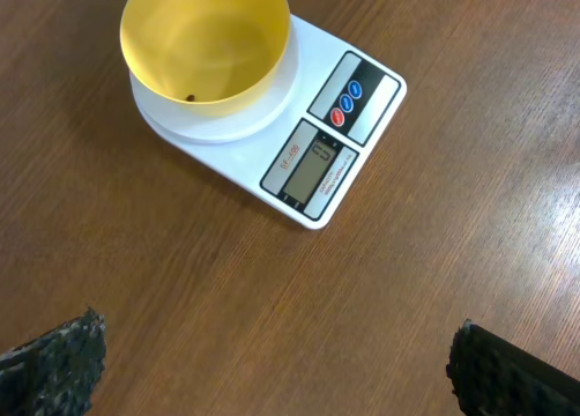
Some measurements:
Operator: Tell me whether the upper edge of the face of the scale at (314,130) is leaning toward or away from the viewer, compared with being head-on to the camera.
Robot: Away
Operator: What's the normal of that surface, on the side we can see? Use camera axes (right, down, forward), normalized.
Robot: x=0.07, y=-0.15, z=-0.99
